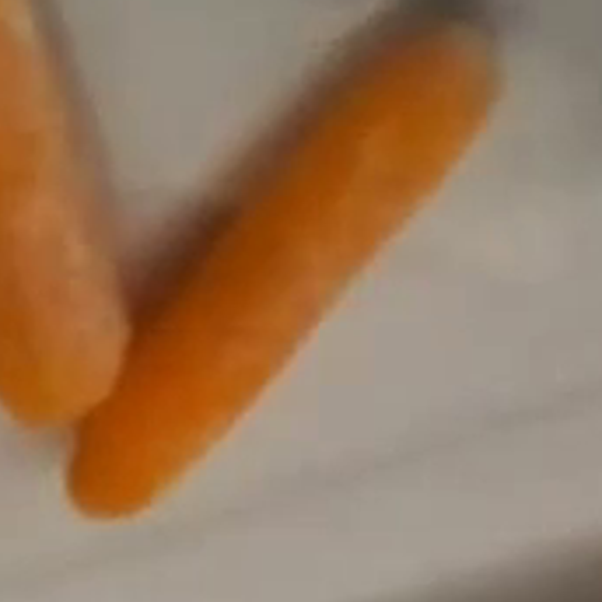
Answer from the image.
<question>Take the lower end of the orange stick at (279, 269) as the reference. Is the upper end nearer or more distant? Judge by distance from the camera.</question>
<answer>nearer</answer>
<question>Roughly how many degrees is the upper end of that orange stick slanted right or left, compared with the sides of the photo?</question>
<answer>right by 40°</answer>
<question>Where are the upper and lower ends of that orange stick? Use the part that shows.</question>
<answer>(481, 26) and (81, 508)</answer>
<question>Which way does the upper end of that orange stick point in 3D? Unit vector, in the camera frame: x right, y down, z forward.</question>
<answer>x=0.63, y=-0.77, z=-0.15</answer>
